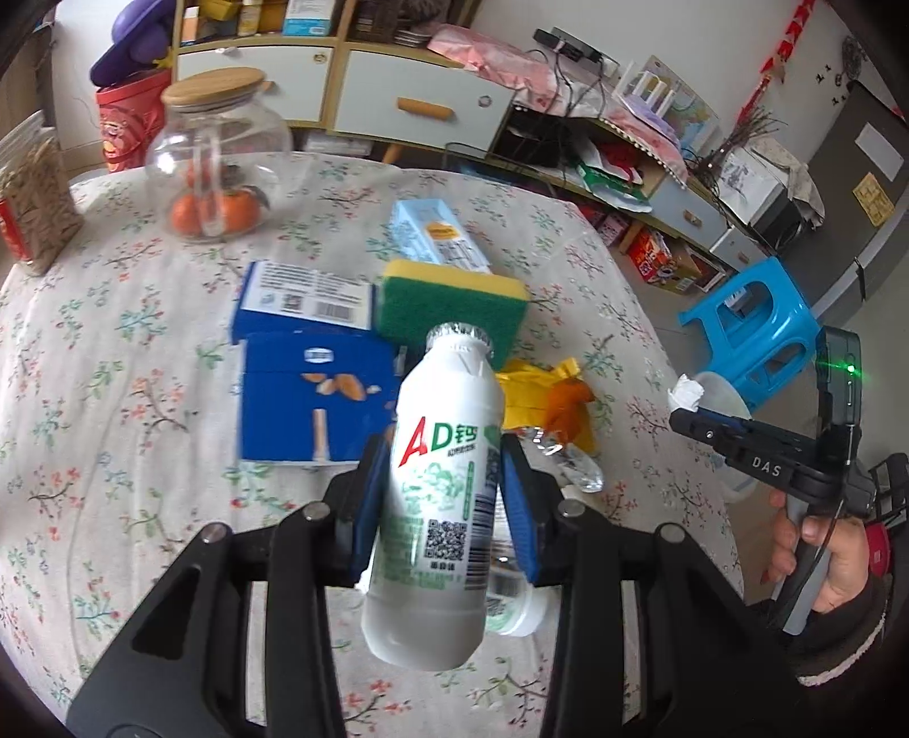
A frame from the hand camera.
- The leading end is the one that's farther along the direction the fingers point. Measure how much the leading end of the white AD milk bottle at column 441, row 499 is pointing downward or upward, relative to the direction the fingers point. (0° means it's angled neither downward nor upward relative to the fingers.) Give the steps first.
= Ends: upper column 462, row 323; lower column 417, row 669
Axis, lower to upper (right, down, forward): x=0.11, y=-0.91, z=0.41
Fingers: x=-0.05, y=-0.30, z=0.95
Result: up by 49 degrees
